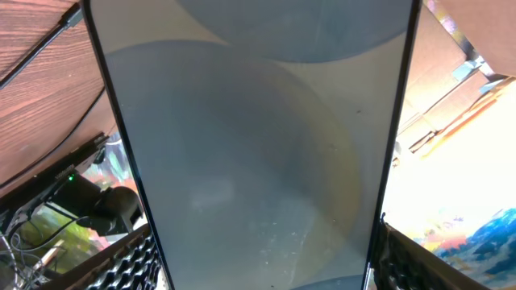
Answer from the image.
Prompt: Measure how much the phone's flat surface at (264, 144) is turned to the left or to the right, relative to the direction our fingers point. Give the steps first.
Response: Normal (right, down, forward): [-0.01, 0.42, -0.91]
Fingers: [0.01, -0.44, 0.90]
Result: 0°.

